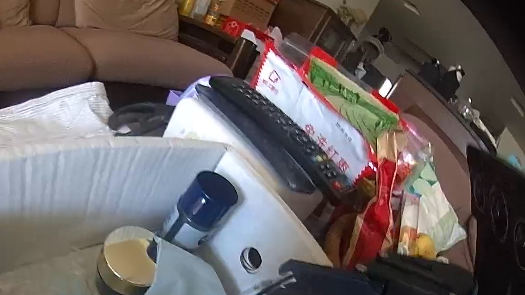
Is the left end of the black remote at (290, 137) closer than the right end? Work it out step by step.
Ends: left (212, 76); right (356, 209)
Axis, right to left (right, down, forward): x=-0.66, y=-0.64, z=0.41
Result: no
